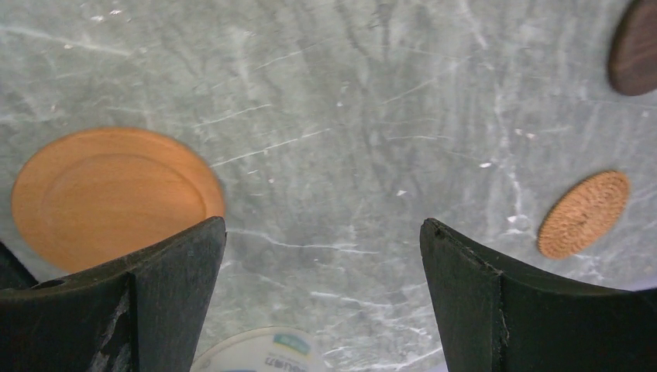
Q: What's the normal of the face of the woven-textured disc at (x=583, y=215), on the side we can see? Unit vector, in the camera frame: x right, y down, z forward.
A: (0.30, 0.50, -0.82)
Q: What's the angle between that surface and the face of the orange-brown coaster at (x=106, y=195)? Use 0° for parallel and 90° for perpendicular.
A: 2 degrees.
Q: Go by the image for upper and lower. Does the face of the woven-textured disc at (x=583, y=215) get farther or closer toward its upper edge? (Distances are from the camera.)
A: Closer.
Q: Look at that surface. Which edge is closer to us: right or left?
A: The left edge.
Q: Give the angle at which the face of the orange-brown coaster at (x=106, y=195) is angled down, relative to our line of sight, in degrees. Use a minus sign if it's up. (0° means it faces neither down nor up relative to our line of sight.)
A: 31
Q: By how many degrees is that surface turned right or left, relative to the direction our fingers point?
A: 21 degrees right.
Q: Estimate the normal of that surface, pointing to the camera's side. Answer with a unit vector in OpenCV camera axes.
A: (0.33, 0.49, -0.81)
